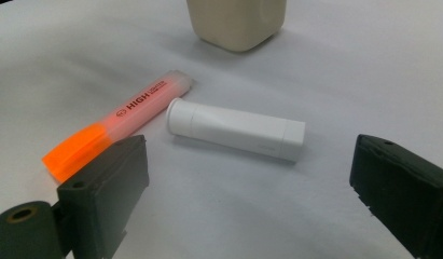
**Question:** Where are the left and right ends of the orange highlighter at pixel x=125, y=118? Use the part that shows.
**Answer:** x=49, y=172 and x=188, y=75

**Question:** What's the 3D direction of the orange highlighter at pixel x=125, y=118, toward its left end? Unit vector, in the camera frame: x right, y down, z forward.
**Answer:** [-0.65, 0.61, -0.45]

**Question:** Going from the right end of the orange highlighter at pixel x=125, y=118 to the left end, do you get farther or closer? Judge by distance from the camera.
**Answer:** closer

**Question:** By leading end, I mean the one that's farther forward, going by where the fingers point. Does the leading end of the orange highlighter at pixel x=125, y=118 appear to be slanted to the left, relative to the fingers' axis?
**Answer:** no

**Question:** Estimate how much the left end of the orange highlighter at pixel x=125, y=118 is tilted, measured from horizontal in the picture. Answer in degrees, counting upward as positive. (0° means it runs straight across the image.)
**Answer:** -35

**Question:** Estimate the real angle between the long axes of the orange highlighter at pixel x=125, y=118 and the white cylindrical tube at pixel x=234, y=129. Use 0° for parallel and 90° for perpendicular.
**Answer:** 68°

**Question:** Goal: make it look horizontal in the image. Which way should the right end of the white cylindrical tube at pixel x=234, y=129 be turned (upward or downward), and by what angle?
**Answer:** turn it up by 13°

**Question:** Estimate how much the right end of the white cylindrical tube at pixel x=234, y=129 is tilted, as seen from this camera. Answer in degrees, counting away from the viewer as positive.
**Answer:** -12

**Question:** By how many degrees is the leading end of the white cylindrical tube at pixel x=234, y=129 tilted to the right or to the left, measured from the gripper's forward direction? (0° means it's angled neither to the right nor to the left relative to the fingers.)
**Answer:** left by 74°

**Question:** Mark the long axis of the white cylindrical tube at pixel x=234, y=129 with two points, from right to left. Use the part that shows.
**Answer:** x=302, y=145 and x=166, y=114

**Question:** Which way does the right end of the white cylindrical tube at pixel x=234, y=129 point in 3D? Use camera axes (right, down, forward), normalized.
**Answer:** [0.95, 0.22, -0.24]

